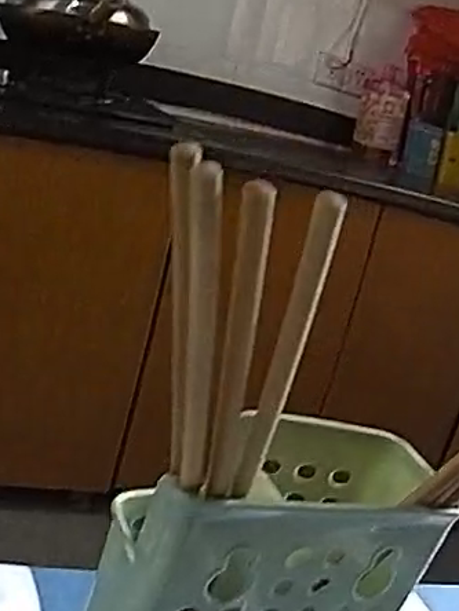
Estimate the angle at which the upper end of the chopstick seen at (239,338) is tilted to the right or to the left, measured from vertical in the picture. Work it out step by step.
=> Ends: upper (260,179); lower (211,497)
Result: To the right by 9 degrees.
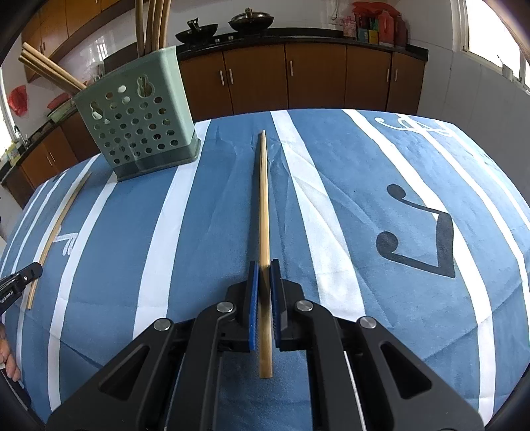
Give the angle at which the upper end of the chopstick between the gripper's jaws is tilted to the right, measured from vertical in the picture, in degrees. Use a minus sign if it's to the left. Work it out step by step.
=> Ends: upper (263,130); lower (265,378)
Result: 0
